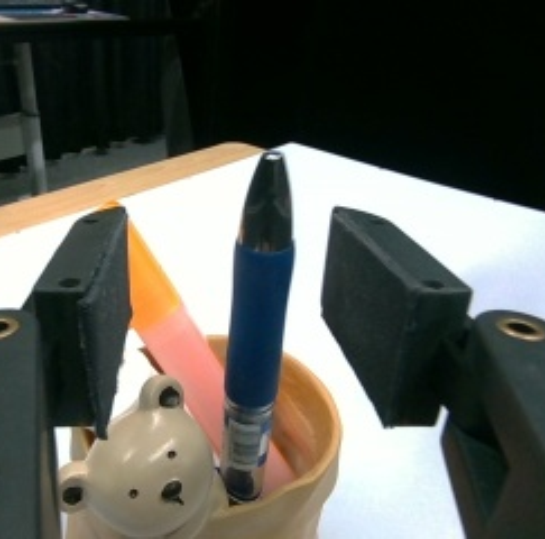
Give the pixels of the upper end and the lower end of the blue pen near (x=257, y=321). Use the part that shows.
(x=272, y=151) and (x=241, y=501)
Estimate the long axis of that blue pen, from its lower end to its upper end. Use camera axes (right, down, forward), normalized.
(0.09, -0.87, -0.48)
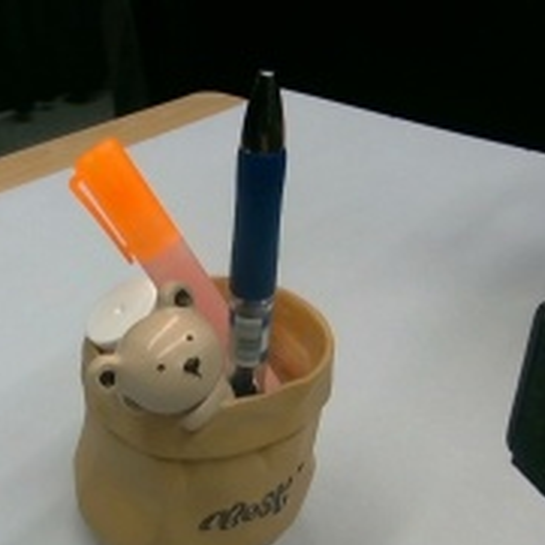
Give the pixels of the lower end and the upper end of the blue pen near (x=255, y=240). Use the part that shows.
(x=244, y=396) and (x=268, y=70)
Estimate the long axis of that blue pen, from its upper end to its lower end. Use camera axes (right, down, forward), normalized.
(-0.07, 0.87, 0.49)
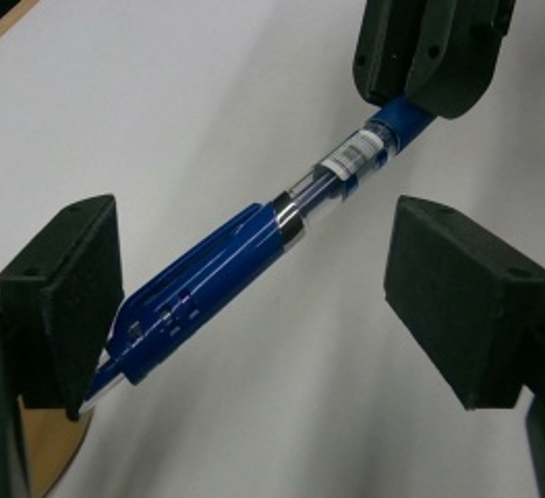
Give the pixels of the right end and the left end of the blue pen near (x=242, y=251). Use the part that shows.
(x=421, y=104) and (x=67, y=394)
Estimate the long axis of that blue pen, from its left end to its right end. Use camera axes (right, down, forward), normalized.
(0.74, -0.62, 0.28)
